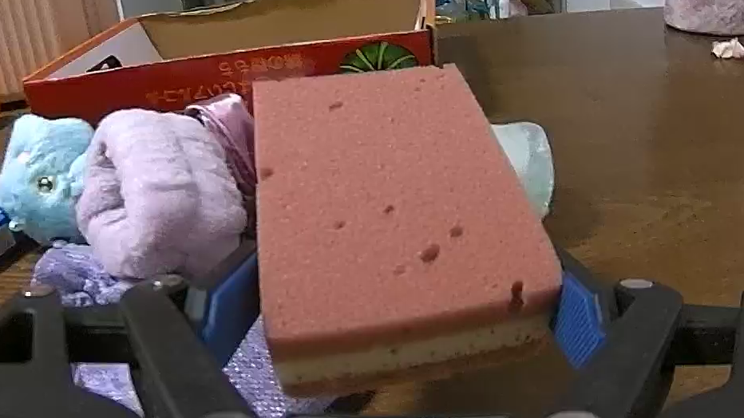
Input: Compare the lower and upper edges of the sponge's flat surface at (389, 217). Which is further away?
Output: upper
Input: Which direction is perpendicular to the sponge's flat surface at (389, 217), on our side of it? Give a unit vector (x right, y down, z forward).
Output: [-0.01, -0.71, -0.70]
